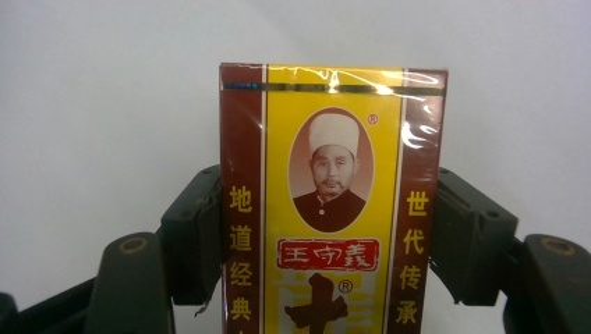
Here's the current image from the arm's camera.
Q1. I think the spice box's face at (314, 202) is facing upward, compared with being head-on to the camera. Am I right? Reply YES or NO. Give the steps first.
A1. Normal (right, down, forward): (0.00, 0.16, -0.99)
Result: NO

